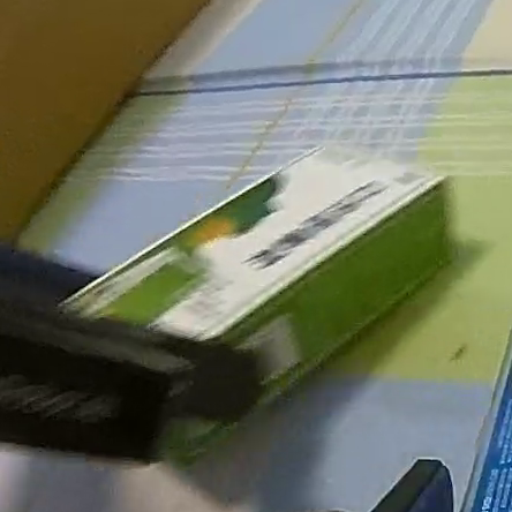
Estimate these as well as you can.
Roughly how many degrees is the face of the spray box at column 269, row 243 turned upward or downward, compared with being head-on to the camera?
up by 58 degrees
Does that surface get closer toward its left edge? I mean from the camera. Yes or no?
no
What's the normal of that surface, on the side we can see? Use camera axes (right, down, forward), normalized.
[-0.23, -0.82, -0.52]
